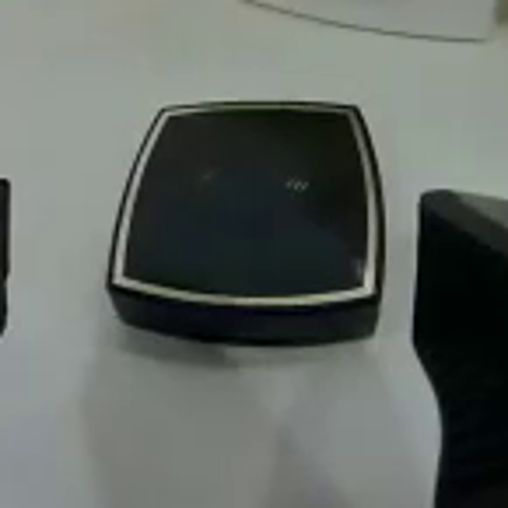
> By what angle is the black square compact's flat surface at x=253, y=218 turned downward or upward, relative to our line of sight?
33 degrees up
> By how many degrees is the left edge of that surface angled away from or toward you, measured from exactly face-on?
5 degrees away
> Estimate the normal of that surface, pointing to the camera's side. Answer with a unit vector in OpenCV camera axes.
[-0.08, -0.49, -0.87]
